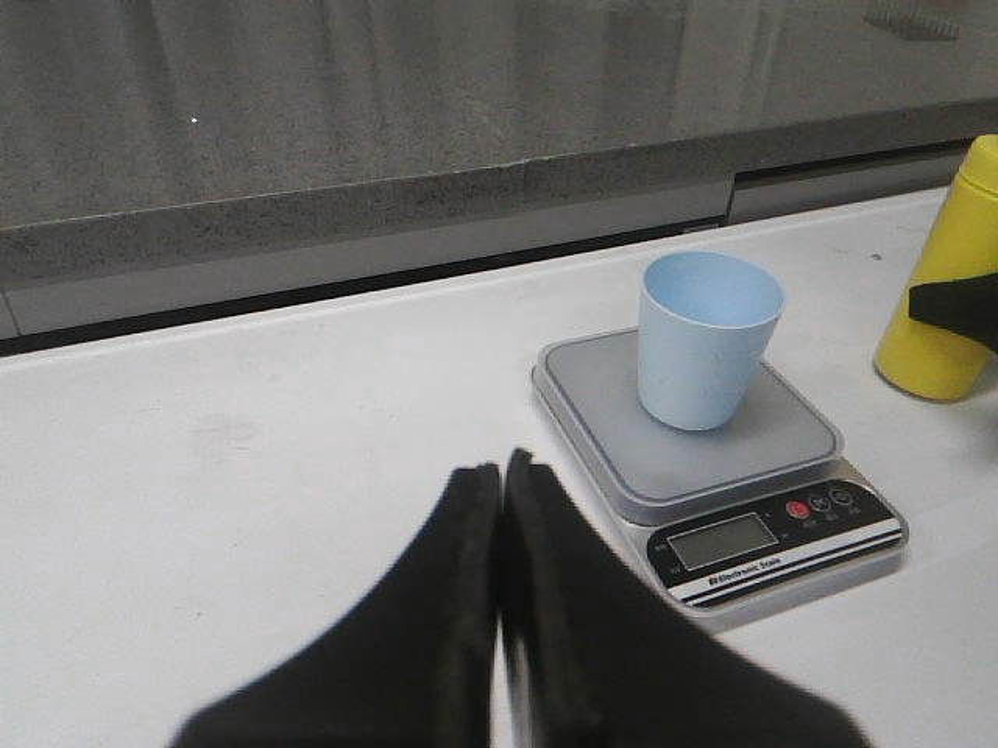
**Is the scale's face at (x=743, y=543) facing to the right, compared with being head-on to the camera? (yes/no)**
yes

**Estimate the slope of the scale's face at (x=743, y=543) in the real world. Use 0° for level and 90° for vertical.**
7 degrees

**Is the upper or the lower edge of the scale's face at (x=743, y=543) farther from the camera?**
upper

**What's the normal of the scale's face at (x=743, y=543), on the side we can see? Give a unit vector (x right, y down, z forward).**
[0.07, -0.70, -0.71]

